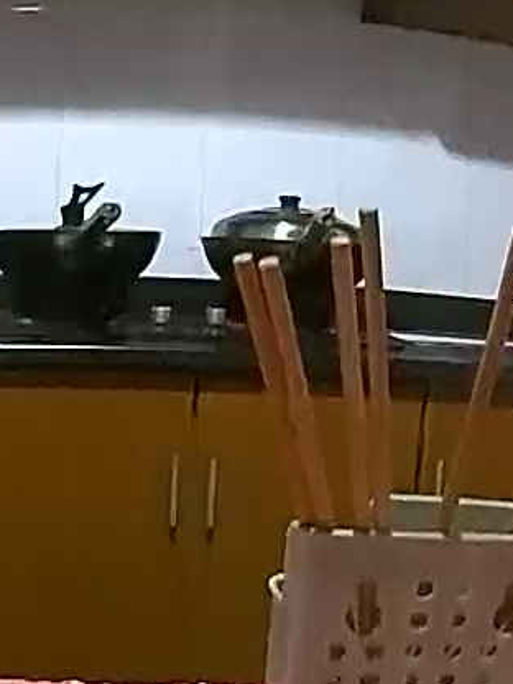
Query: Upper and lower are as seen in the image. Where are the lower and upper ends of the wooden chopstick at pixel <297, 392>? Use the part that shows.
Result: <325, 527> and <266, 257>
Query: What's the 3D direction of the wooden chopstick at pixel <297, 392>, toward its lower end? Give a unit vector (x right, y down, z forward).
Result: x=0.20, y=0.84, z=0.51
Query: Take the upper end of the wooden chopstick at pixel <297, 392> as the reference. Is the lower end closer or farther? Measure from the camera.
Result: farther
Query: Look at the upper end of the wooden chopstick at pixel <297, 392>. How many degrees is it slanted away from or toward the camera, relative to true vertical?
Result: 29 deg toward
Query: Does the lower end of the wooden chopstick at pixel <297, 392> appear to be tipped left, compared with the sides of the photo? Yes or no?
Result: no
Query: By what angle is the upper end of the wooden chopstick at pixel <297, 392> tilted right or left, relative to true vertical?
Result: 15 deg left
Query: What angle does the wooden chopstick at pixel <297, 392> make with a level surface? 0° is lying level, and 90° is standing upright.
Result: 58 deg
